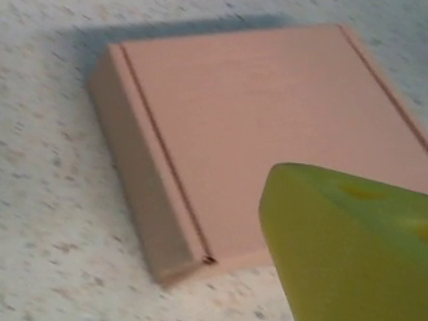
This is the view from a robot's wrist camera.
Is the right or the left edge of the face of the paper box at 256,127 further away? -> right
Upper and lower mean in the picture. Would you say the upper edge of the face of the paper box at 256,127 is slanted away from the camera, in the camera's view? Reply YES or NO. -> YES
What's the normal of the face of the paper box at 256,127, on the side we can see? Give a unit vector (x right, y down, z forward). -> x=0.51, y=-0.37, z=-0.78
